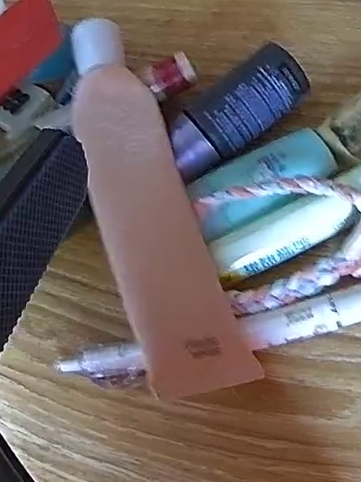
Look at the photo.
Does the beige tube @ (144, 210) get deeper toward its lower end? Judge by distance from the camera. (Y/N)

N

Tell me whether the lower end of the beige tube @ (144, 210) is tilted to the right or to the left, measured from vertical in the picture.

to the right

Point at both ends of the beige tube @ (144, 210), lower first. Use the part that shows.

(215, 394) and (92, 19)

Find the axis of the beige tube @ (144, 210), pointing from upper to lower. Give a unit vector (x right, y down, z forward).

[0.30, 0.88, -0.37]

